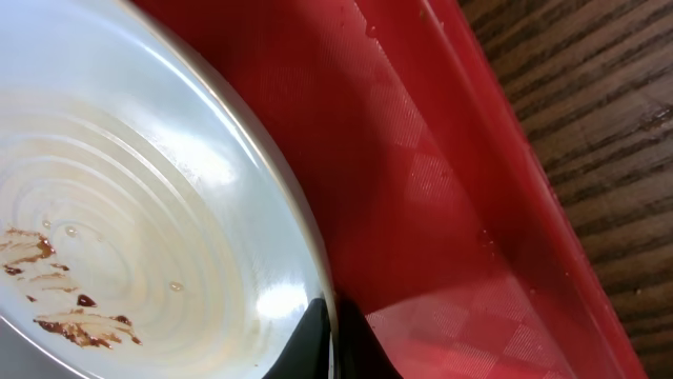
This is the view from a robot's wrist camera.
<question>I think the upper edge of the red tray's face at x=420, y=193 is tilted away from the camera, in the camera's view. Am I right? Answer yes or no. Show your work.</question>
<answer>Normal (right, down, forward): x=-0.27, y=0.41, z=-0.87
Result: No</answer>
